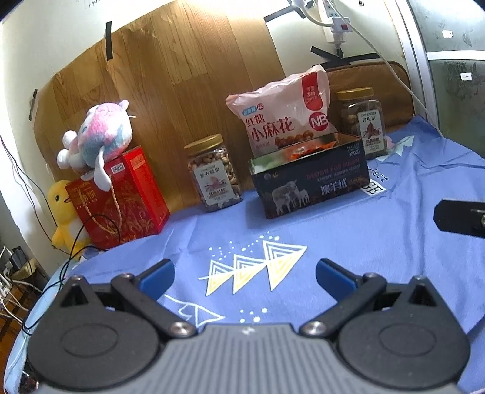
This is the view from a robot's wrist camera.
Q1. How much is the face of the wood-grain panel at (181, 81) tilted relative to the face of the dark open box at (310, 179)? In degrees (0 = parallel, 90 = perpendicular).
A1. 4°

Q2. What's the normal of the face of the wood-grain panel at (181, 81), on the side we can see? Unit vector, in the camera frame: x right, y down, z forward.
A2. (0.05, 0.40, -0.92)

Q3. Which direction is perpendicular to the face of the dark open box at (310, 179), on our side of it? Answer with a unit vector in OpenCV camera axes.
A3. (0.01, 0.35, -0.94)

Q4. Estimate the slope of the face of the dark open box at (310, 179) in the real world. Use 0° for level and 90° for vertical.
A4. 86°

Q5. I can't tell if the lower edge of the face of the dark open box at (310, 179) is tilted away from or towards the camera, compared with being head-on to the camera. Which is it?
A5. Away

